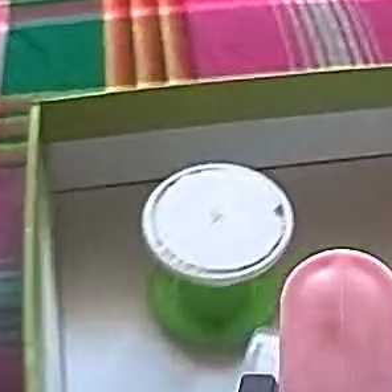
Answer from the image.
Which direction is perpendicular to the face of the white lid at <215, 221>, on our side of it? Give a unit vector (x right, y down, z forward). [-0.01, -0.65, -0.76]
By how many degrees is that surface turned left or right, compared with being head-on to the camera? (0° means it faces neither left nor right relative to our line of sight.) 0°
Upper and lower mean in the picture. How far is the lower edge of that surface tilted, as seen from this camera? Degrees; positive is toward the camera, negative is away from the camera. 39
